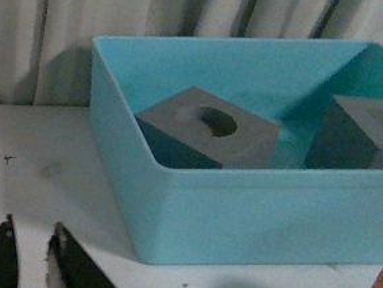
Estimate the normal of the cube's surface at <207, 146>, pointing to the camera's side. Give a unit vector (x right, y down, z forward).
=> [0.24, -0.79, -0.57]
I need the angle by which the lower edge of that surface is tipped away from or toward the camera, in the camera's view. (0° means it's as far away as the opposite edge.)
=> Toward the camera by 54°.
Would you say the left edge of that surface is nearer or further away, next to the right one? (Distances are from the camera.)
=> Nearer.
